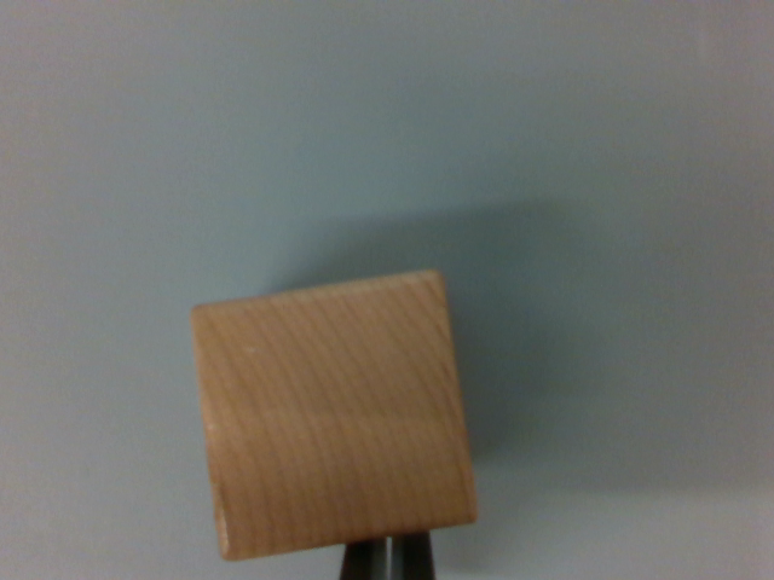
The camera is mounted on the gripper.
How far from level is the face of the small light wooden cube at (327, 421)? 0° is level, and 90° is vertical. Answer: 1 deg
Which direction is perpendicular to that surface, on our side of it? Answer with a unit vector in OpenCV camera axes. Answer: x=-0.04, y=-0.03, z=-1.00
